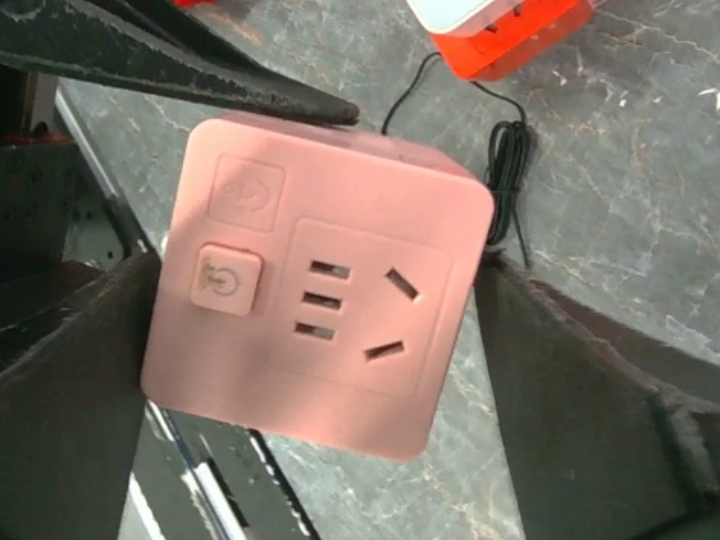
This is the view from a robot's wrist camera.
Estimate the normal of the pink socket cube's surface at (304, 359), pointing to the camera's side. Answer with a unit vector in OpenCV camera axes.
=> [-0.03, 0.26, -0.97]
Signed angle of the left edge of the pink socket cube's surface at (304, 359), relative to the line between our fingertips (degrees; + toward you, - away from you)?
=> -4
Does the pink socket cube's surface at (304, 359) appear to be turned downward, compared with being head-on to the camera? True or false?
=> true
